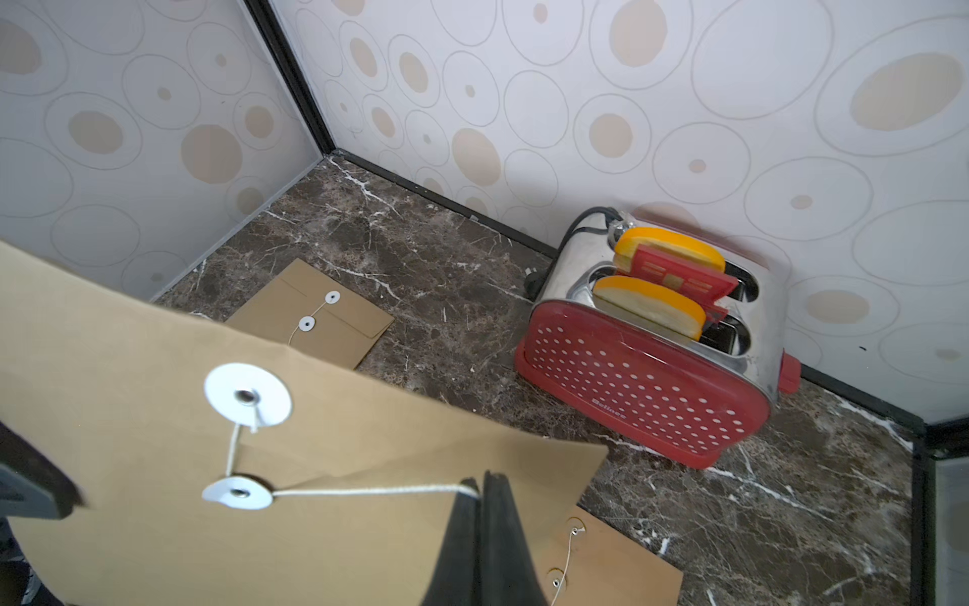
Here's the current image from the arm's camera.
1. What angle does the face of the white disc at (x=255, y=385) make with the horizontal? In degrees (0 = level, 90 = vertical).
62 degrees
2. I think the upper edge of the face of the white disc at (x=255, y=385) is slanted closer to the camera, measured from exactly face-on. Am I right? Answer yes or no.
yes
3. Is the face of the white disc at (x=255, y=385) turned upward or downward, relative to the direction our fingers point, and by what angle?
4 degrees downward
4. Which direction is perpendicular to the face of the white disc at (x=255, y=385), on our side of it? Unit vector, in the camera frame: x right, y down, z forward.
(0.03, 0.51, -0.86)
